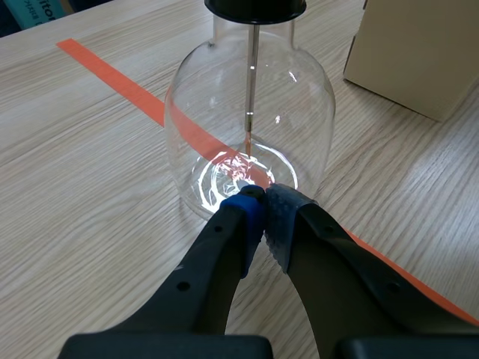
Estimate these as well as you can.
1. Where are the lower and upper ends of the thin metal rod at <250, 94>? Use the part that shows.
<247, 155> and <254, 24>
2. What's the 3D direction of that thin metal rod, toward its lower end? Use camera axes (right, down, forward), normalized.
x=-0.03, y=0.83, z=0.56
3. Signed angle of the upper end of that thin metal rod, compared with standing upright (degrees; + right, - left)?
2
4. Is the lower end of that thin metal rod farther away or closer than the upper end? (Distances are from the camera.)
farther away
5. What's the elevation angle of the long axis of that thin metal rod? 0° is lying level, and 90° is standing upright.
72°
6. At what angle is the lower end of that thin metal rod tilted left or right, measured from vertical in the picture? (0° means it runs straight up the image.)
left by 3°
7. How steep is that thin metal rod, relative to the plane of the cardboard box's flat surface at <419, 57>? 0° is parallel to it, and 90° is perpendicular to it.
14°
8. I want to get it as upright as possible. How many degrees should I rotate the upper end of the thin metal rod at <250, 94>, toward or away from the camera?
turn it toward the camera by 17°
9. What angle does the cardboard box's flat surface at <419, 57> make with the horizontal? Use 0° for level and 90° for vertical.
89°
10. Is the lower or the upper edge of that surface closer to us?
upper
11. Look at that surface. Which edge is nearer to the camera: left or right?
right
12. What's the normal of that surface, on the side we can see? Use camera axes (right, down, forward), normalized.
x=-0.67, y=0.57, z=-0.46
